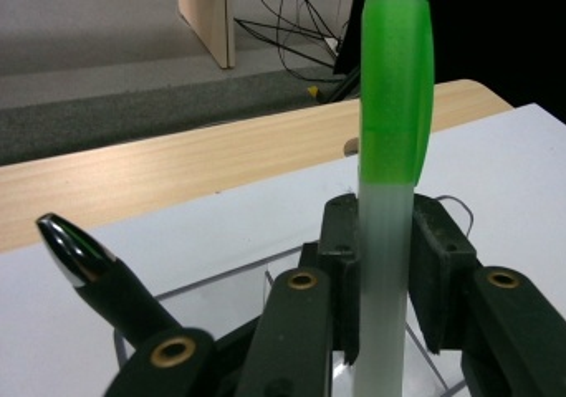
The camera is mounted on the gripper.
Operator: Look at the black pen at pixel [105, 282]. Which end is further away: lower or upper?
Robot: lower
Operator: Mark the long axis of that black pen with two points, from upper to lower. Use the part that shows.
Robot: [42, 216] and [162, 341]
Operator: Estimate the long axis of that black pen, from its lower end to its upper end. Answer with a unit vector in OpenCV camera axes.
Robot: [-0.40, -0.81, -0.43]
